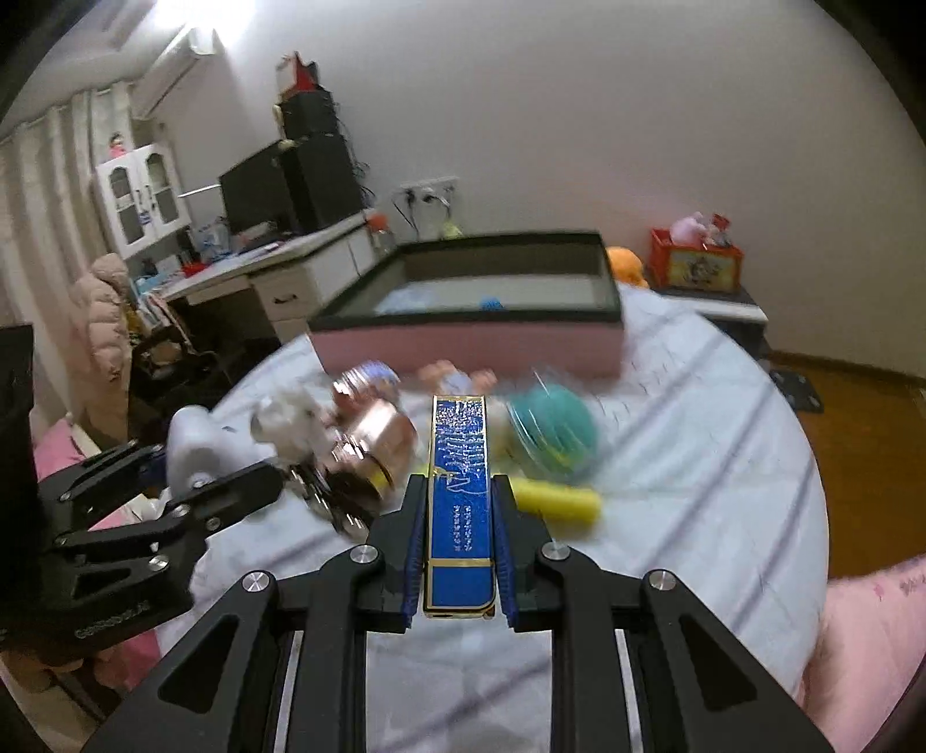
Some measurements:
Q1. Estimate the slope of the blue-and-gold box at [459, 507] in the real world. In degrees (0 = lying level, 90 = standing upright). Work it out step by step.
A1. Ends: upper [460, 396]; lower [458, 616]
Axis, lower to upper (right, down, forward): (0.00, -0.72, 0.70)
Up: (-0.16, -0.80, -0.58)
Result: 10°

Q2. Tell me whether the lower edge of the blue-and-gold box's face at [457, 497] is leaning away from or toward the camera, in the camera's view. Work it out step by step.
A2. Normal (right, down, forward): (0.01, -0.70, -0.71)
Result: toward

